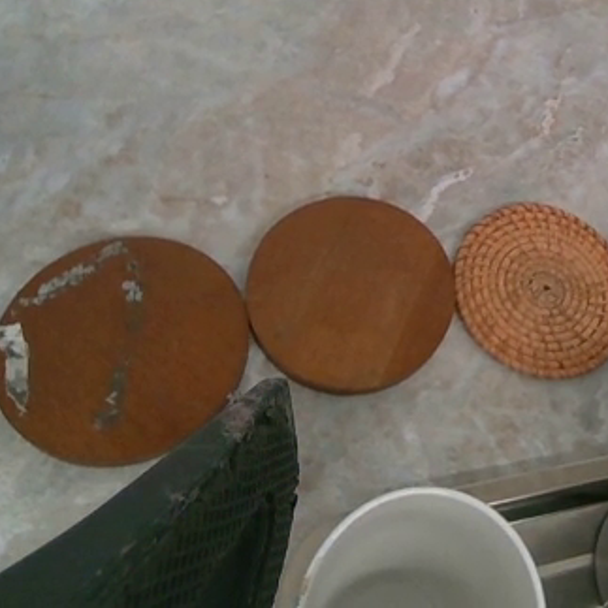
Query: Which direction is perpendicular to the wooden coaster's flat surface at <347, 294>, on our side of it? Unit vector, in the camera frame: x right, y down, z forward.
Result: (0.05, -0.39, -0.92)
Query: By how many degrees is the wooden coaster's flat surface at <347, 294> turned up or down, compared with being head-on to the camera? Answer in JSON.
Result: {"direction": "up", "degrees": 24}
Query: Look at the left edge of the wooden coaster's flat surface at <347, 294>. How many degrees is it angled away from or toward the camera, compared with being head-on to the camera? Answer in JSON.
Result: {"direction": "toward", "degrees": 6}
